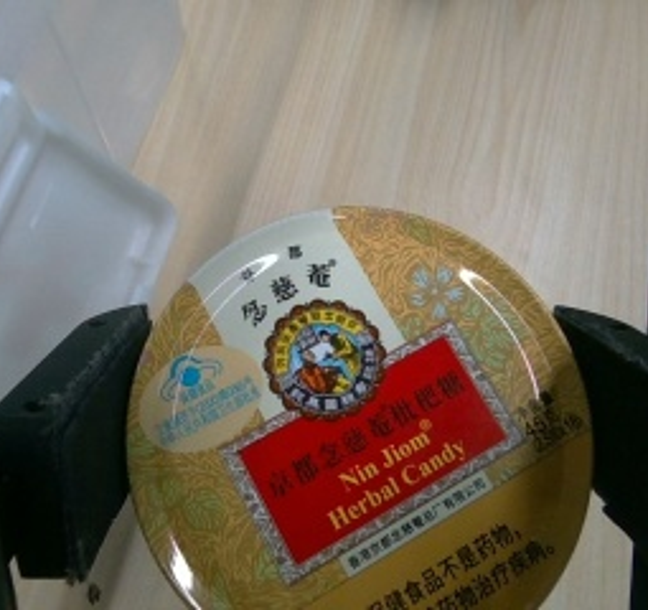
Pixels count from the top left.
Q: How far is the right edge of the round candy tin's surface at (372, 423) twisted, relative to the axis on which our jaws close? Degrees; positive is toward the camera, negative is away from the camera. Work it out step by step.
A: Normal (right, down, forward): [0.07, -0.14, -0.99]
Line between the fingertips: [1.00, 0.00, 0.04]
Result: -1
